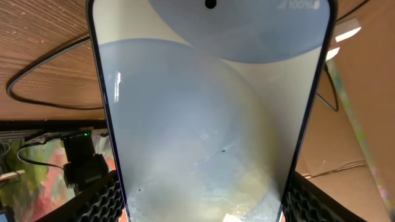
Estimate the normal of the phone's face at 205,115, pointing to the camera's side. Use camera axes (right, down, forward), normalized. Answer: x=-0.07, y=0.38, z=-0.92
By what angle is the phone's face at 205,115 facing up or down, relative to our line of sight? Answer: Down by 24°
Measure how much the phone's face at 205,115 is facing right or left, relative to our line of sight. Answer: Left by 2°
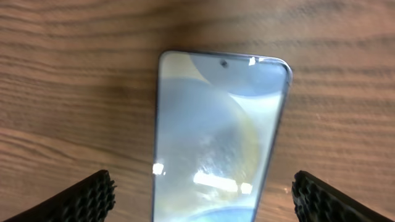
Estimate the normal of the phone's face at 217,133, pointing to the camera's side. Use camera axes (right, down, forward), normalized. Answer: x=-0.07, y=0.28, z=-0.96
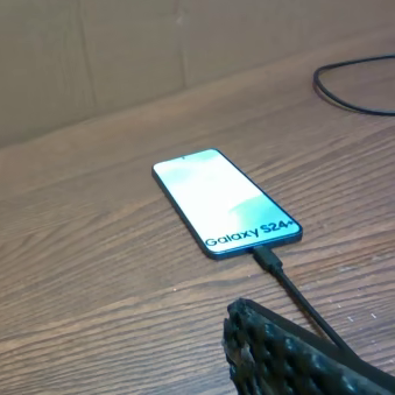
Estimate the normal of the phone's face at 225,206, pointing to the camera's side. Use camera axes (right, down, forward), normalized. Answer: x=-0.06, y=-0.80, z=-0.59
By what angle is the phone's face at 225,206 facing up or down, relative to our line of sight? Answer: Up by 52°
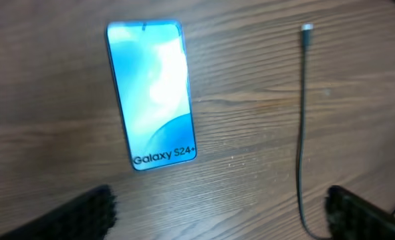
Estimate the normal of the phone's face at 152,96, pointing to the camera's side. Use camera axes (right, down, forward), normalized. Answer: x=0.23, y=0.17, z=-0.96
